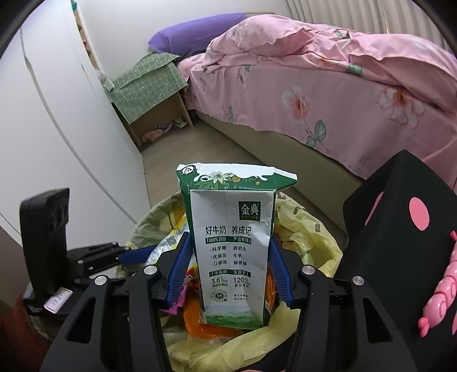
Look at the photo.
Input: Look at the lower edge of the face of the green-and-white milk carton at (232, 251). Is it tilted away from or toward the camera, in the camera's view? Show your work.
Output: Normal (right, down, forward): x=-0.04, y=0.08, z=-1.00
Result: Away
